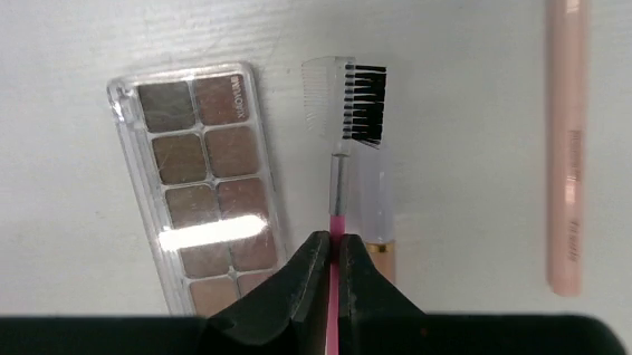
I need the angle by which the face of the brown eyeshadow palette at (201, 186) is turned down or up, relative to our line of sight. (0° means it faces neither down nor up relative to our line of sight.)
Down by 18 deg
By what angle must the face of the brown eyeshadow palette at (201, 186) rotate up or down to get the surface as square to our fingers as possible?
Turn it down by 32 deg
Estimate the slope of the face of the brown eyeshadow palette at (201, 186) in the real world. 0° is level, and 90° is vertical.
2 deg
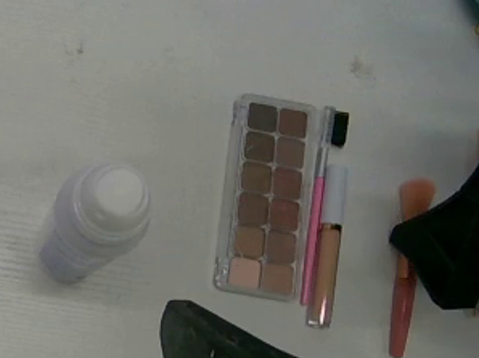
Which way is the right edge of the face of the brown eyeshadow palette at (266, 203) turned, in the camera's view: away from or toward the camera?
Away from the camera
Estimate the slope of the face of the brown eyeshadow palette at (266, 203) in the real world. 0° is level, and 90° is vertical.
0 deg
